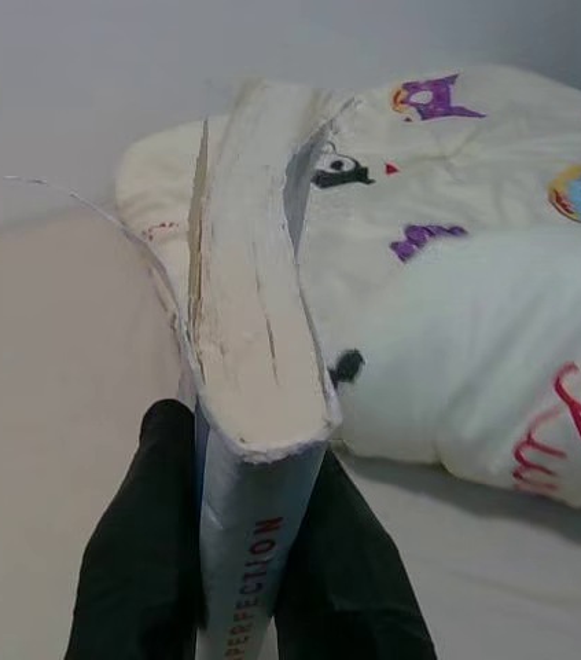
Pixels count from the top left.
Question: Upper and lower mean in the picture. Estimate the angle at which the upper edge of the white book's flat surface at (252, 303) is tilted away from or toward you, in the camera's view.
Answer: Away by 39°

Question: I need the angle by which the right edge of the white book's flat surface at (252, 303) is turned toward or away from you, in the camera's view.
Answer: Away by 1°

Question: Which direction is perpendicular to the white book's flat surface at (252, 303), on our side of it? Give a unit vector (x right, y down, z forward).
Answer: [0.07, -0.60, -0.80]

